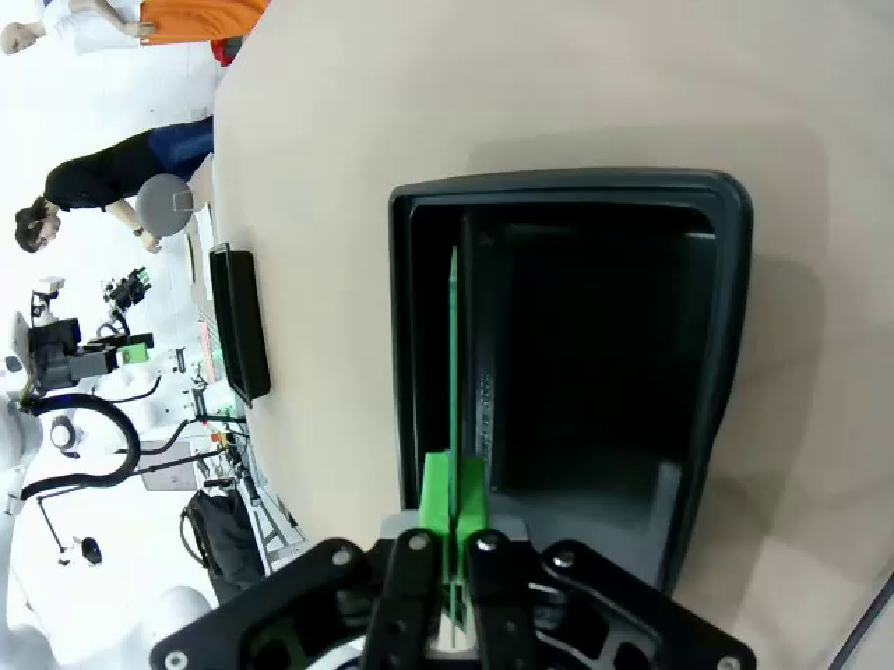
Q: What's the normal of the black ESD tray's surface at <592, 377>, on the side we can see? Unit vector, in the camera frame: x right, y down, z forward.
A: [-0.81, 0.18, -0.55]
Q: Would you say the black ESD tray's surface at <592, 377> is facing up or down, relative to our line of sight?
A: down
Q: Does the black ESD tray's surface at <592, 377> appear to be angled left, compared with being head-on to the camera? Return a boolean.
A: true
